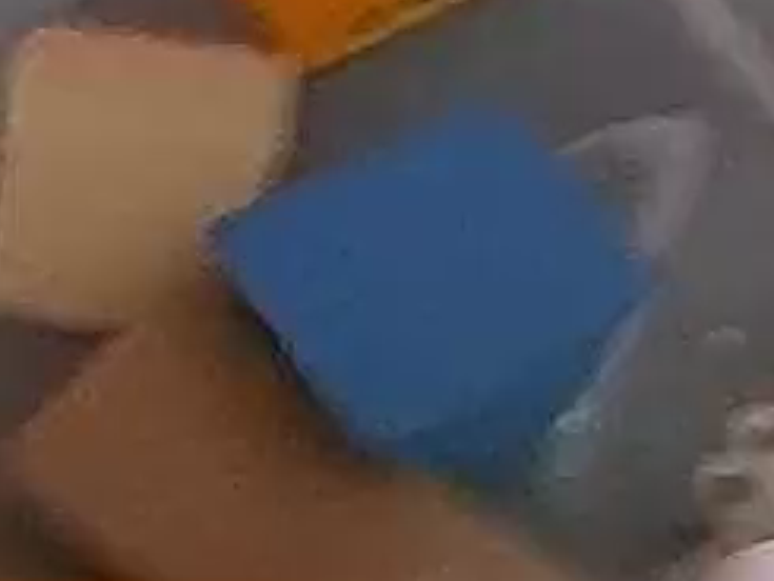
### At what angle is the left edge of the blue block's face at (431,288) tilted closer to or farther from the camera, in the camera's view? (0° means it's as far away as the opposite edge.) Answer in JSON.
{"direction": "closer", "degrees": 14}

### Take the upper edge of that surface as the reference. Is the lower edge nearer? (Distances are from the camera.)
yes

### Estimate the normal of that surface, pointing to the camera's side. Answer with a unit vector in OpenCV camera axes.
[0.20, -0.48, -0.85]

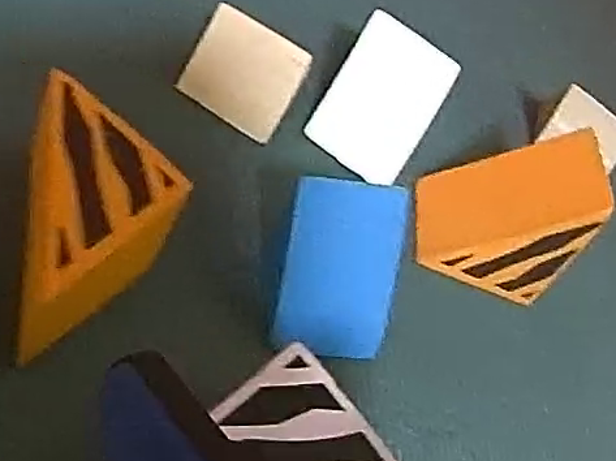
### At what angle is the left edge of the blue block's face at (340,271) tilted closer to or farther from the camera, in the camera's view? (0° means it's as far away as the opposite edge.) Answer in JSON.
{"direction": "closer", "degrees": 24}

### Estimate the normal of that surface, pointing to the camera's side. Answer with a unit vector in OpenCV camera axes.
[0.37, 0.10, -0.92]

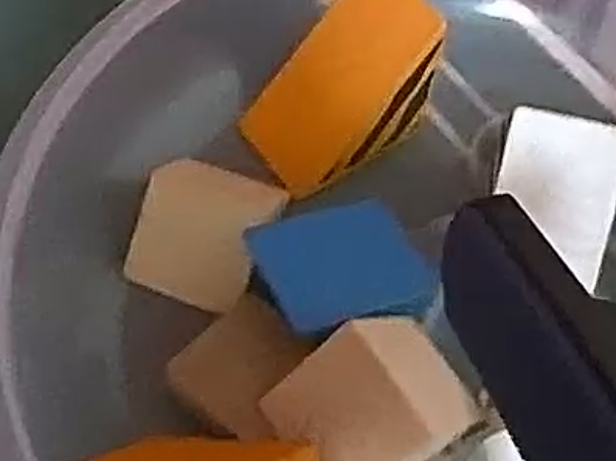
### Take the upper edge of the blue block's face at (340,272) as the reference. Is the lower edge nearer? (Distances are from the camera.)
yes

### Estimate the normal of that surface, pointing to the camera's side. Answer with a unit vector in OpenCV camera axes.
[0.19, -0.54, -0.82]

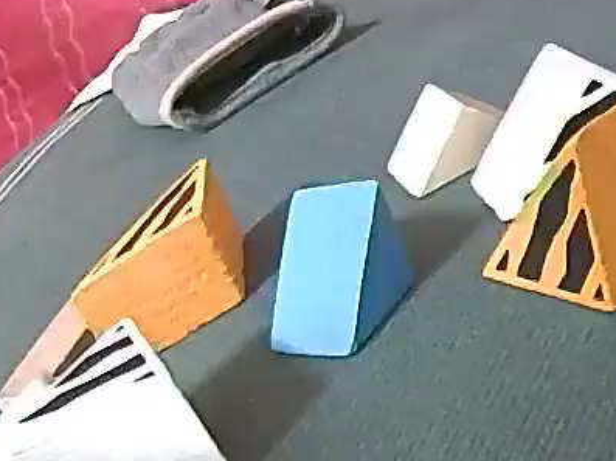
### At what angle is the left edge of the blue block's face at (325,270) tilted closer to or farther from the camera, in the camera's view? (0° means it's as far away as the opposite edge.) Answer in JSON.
{"direction": "farther", "degrees": 45}

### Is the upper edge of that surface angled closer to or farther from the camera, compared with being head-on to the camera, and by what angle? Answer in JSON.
{"direction": "farther", "degrees": 14}

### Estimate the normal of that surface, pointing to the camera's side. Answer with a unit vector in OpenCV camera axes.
[-0.70, -0.21, -0.68]

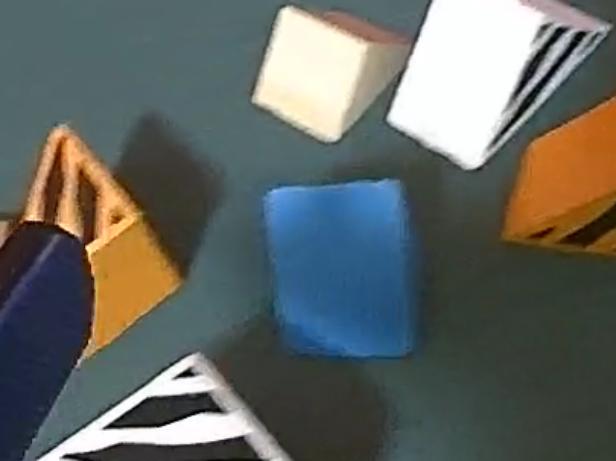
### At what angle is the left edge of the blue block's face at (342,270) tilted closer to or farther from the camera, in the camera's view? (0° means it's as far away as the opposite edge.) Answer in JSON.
{"direction": "farther", "degrees": 15}

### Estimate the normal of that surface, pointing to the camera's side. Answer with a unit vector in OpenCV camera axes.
[-0.28, 0.17, -0.94]

